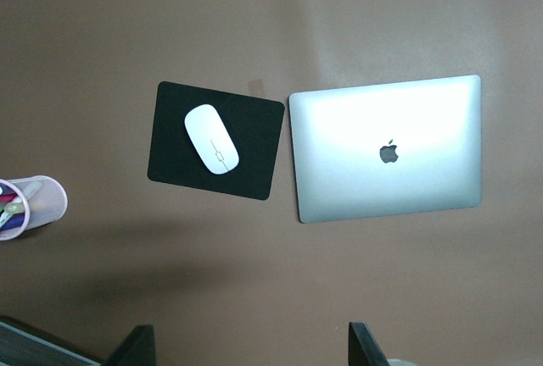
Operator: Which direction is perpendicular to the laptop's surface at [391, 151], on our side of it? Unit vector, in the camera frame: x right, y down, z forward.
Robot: (-0.02, 0.08, -1.00)
